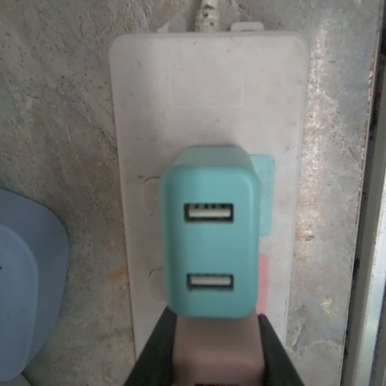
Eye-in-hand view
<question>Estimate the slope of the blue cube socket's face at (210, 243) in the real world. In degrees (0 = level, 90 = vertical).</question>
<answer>2°.</answer>
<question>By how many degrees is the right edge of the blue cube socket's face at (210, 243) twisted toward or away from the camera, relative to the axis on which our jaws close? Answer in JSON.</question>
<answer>{"direction": "toward", "degrees": 4}</answer>
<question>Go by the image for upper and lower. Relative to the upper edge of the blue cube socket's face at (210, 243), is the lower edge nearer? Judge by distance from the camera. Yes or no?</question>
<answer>No.</answer>
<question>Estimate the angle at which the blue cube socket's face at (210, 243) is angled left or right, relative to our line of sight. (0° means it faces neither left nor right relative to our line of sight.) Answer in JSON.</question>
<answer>{"direction": "left", "degrees": 3}</answer>
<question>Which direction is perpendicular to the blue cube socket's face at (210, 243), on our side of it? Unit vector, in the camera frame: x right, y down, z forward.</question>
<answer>[-0.11, 0.30, -0.95]</answer>
